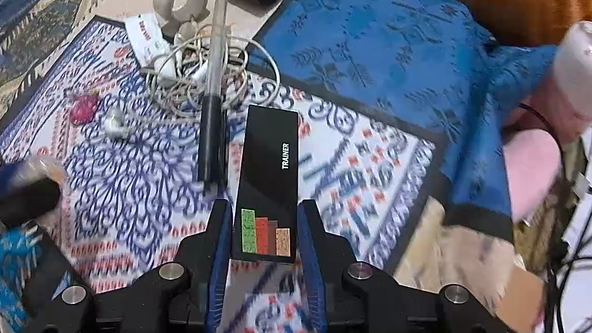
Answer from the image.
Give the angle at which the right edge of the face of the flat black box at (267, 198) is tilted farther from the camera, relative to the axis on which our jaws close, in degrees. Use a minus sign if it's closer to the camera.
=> 2
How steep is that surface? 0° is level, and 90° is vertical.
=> 16 deg
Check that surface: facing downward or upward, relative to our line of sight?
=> upward
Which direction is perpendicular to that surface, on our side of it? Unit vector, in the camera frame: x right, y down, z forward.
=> x=0.14, y=-0.47, z=-0.87
